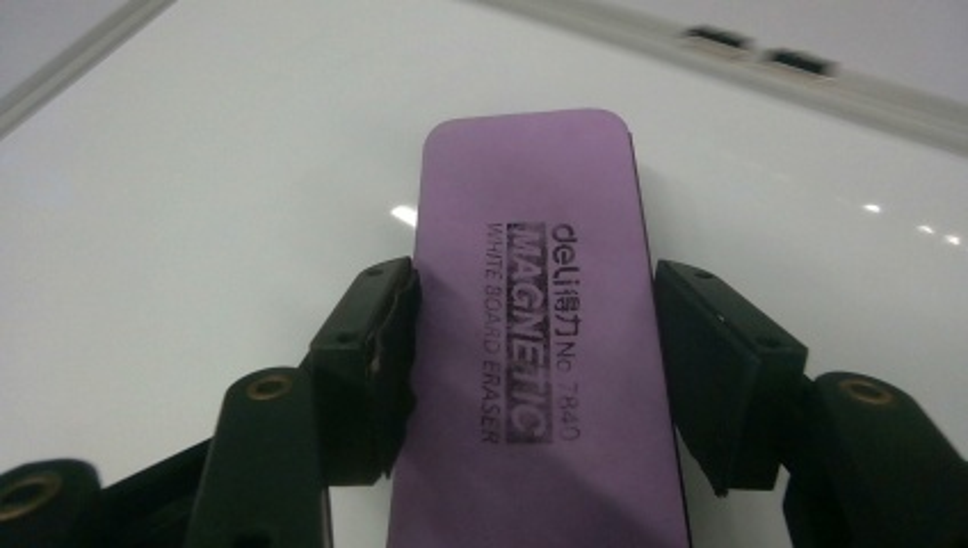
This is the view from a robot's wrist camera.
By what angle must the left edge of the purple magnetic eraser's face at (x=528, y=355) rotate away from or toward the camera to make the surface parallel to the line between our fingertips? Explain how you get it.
Normal (right, down, forward): x=-0.12, y=-0.39, z=-0.91
Line between the fingertips: x=1.00, y=0.01, z=0.01
Result: Turn it toward the camera by 8°

